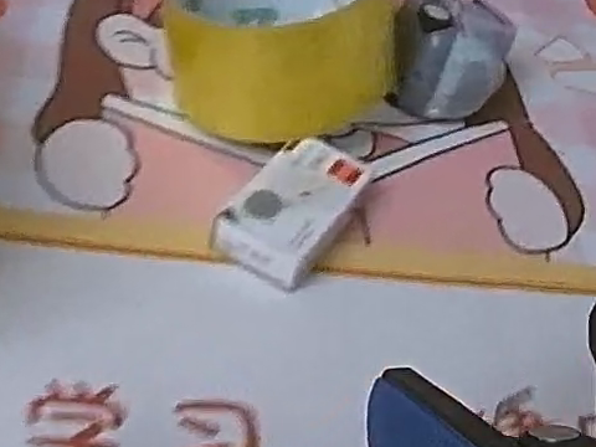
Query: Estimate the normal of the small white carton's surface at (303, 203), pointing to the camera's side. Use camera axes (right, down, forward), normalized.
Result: x=0.22, y=-0.69, z=-0.69
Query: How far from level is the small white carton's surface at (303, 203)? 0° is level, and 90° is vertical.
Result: 1°.
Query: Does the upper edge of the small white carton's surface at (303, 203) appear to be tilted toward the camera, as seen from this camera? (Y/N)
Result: N
